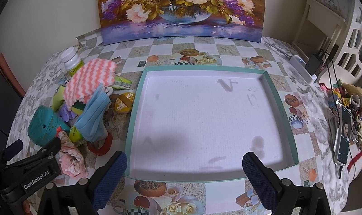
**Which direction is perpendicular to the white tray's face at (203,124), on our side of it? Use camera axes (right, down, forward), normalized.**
(-0.03, -0.55, -0.84)

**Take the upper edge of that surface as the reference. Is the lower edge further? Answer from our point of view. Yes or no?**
No

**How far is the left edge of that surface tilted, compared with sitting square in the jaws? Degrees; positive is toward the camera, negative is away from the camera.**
-1

